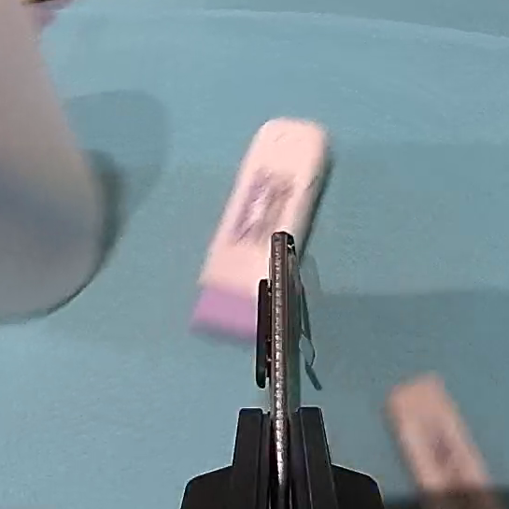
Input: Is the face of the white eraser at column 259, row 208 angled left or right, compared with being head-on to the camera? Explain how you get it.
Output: Normal (right, down, forward): [-0.18, -0.49, -0.85]
Result: Left
